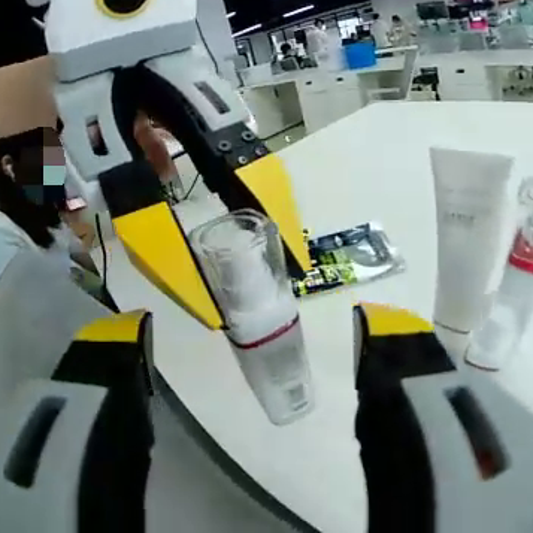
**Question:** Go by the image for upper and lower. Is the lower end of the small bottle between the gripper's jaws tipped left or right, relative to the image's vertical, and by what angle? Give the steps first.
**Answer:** Ends: lower (294, 421); upper (230, 214)
Result: Right by 17 degrees.

